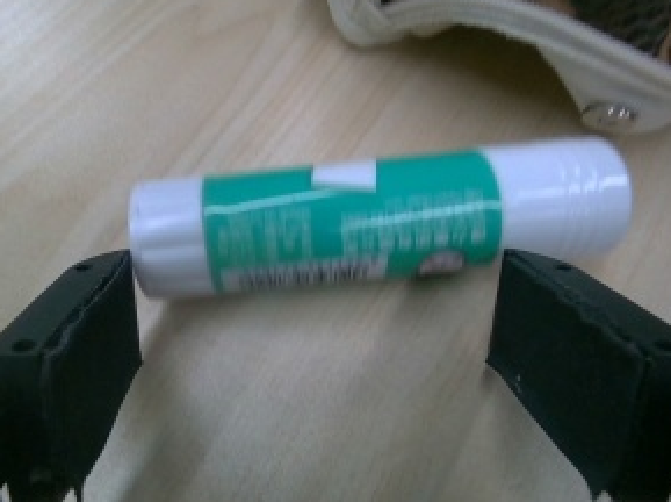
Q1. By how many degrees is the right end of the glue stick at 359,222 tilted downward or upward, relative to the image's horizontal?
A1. 7° upward

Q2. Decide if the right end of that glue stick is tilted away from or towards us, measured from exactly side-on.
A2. away from us

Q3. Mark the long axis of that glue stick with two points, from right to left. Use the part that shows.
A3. 630,189 and 131,250

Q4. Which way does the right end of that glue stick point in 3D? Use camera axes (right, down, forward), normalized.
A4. (0.98, -0.12, 0.14)

